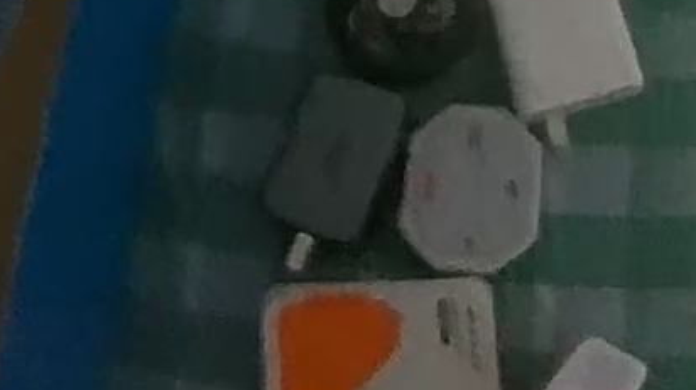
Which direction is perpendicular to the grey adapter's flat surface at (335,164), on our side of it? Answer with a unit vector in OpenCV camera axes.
[-0.14, -0.13, -0.98]

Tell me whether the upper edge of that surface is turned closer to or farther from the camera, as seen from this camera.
Farther.

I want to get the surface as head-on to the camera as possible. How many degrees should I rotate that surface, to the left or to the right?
Turn it right by 9 degrees.

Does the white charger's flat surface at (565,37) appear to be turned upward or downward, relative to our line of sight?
Up.

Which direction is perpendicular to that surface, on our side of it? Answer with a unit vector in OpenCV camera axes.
[-0.12, -0.12, -0.99]

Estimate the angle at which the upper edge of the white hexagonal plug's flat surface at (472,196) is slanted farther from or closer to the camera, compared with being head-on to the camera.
Farther by 5 degrees.

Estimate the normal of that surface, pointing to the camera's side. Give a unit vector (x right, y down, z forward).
[-0.12, -0.09, -0.99]

